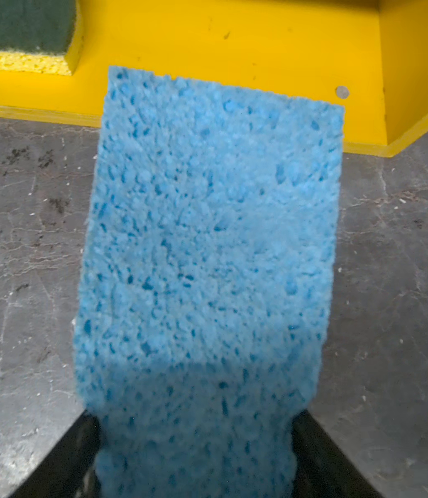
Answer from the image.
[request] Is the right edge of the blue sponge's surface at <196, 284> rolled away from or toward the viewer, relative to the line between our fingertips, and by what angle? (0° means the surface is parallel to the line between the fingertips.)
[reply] Away by 3°
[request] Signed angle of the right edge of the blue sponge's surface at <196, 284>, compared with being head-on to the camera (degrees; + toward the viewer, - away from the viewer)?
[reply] -3
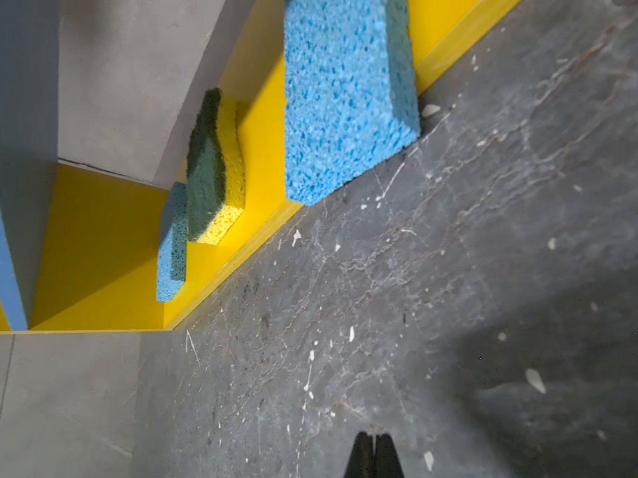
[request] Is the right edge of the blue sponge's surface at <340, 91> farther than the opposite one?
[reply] No
